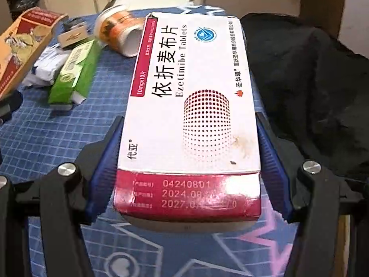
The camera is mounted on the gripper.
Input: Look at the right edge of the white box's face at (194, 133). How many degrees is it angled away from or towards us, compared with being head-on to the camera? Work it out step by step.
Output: Normal (right, down, forward): [-0.03, -0.41, -0.91]
Result: 0 degrees
